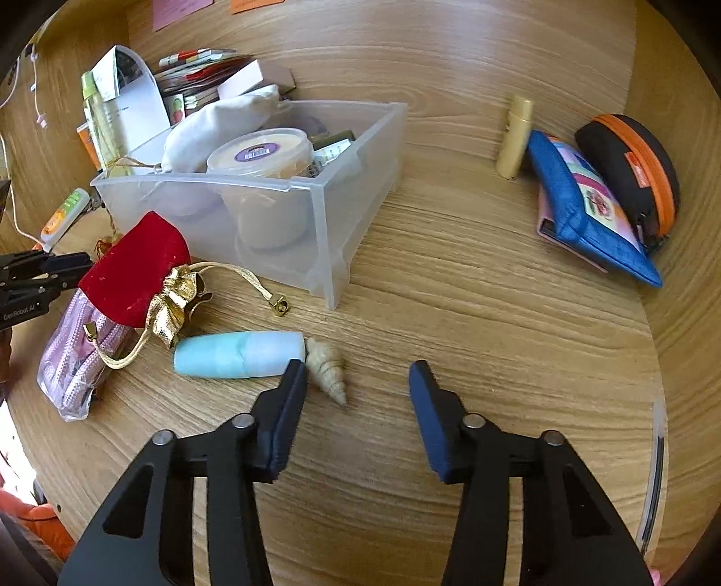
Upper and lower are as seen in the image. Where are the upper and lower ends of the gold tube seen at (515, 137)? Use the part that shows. (524, 97) and (504, 178)
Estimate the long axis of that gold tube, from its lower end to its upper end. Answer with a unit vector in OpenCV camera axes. (-0.04, -0.60, -0.80)
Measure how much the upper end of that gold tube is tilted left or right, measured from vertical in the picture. right by 14°
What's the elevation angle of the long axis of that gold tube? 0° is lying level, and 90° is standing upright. 86°
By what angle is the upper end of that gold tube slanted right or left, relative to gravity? left by 1°
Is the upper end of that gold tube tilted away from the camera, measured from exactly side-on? nope
